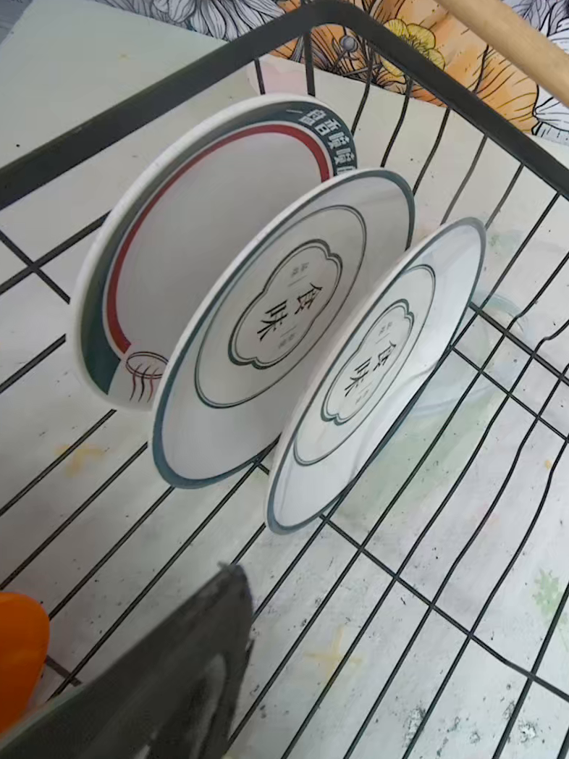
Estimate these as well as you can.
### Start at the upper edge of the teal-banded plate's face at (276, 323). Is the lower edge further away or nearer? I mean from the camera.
further away

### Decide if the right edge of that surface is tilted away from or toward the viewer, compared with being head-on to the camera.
away from the viewer

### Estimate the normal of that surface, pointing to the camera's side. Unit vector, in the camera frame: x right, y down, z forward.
[0.74, 0.57, -0.37]

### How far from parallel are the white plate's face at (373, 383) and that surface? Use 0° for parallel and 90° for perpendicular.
8°

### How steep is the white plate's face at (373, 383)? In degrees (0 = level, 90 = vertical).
75°

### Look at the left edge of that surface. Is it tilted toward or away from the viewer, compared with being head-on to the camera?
toward the viewer

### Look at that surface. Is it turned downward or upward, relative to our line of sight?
downward

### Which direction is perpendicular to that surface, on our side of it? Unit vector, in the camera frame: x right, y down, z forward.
[0.69, 0.52, -0.50]

